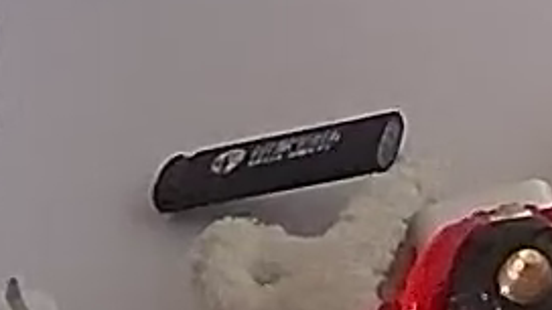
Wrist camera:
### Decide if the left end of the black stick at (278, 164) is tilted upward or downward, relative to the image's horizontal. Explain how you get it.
Ends: left (149, 189); right (407, 138)
Result: down

